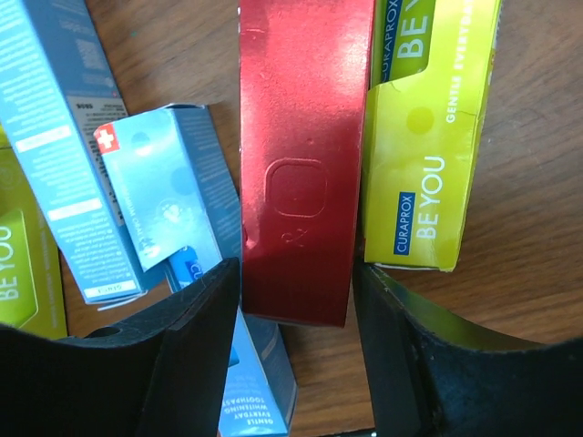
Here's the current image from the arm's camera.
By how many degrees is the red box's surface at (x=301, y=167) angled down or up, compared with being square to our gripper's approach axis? 33 deg up.
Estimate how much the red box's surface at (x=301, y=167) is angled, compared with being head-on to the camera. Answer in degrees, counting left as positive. 8
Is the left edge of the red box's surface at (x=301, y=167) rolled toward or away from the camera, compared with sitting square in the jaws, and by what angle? 9 deg away from the camera.
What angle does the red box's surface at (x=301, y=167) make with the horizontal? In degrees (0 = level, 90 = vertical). 2 deg.
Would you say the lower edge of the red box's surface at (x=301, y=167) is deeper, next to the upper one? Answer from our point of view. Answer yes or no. Yes.
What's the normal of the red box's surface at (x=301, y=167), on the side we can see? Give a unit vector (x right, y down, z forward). [-0.17, 0.28, -0.94]
